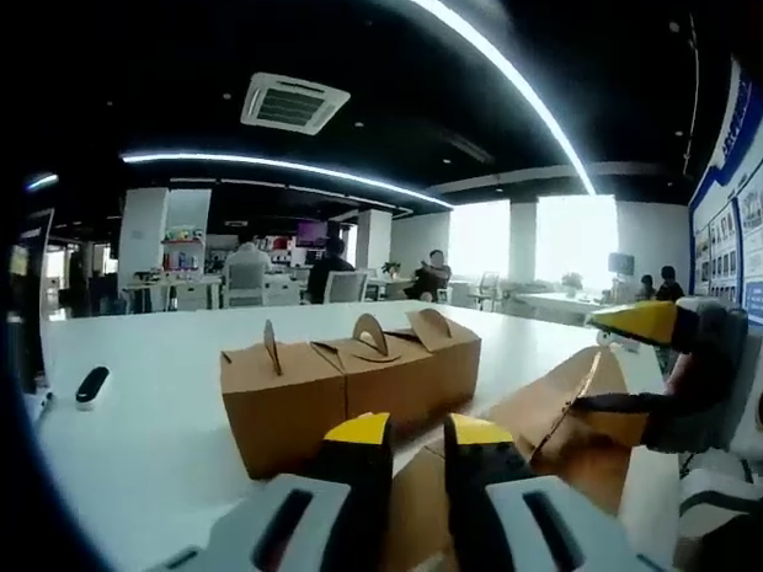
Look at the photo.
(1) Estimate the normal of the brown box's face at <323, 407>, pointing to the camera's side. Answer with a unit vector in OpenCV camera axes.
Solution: [0.56, 0.08, -0.82]
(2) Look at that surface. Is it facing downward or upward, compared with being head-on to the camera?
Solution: down
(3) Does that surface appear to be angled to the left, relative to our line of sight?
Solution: no
